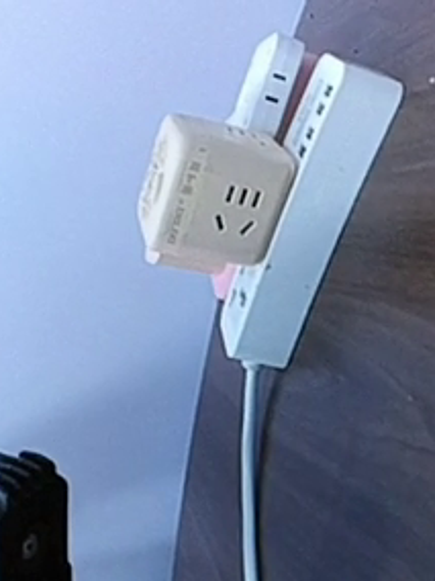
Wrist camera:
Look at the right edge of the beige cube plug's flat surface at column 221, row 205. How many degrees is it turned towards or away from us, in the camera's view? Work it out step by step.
Normal (right, down, forward): x=0.23, y=0.42, z=-0.88
Result: Away from us by 13 degrees
